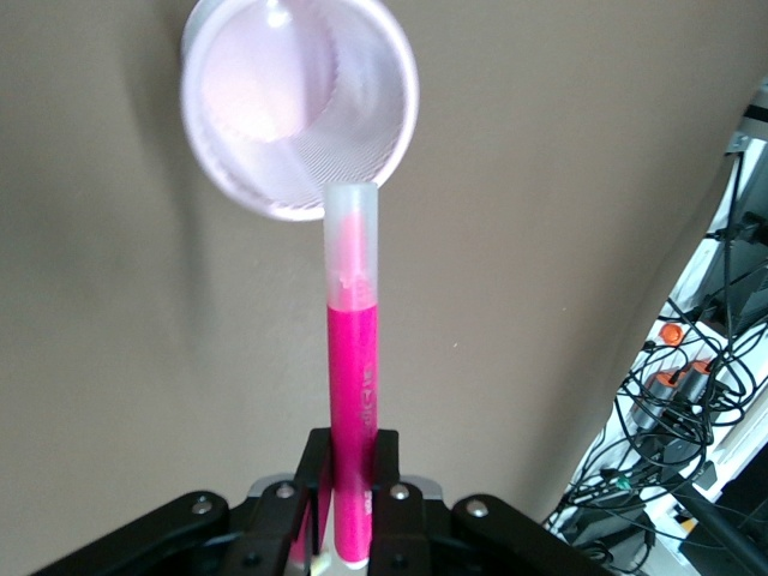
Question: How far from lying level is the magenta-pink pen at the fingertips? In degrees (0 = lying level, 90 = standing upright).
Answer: 21°

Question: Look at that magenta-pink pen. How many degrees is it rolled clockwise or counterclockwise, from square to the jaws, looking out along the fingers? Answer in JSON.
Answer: {"direction": "CW", "degrees": 1}

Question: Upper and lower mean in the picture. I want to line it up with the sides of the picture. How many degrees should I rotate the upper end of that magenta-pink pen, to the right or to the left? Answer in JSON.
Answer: {"turn": "none", "degrees": 0}

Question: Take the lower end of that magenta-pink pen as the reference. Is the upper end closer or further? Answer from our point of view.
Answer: Closer

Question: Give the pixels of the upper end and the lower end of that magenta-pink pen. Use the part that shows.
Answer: x=351, y=183 and x=354, y=568

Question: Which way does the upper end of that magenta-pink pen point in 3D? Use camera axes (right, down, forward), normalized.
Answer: x=0.01, y=-0.97, z=-0.23

